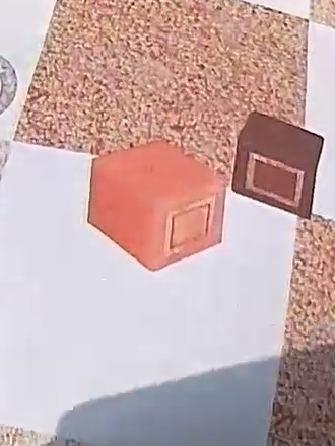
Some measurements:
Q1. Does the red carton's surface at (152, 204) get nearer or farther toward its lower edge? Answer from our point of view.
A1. nearer

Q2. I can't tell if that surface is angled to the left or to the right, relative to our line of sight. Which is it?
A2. to the right

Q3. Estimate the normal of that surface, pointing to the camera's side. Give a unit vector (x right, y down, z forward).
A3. (0.16, -0.41, -0.90)

